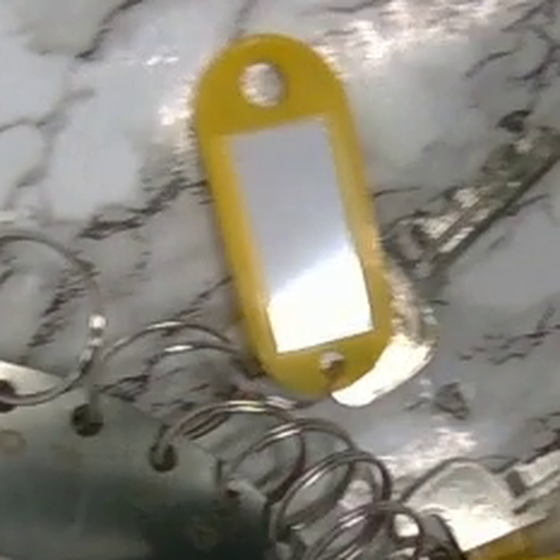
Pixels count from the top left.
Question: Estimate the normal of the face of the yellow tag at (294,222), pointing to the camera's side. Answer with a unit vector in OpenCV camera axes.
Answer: x=0.15, y=-0.07, z=-0.99

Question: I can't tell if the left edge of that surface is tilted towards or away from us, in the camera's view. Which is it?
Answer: towards

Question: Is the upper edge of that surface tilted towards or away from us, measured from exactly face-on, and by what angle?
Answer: away by 7 degrees

